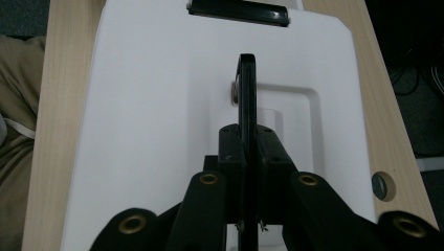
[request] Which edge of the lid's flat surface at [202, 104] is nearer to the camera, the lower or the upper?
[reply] lower
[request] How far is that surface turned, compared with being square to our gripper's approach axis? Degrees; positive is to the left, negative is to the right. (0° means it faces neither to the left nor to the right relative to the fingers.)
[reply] -9
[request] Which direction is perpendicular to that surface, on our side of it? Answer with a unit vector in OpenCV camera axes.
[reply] [0.15, -0.19, -0.97]
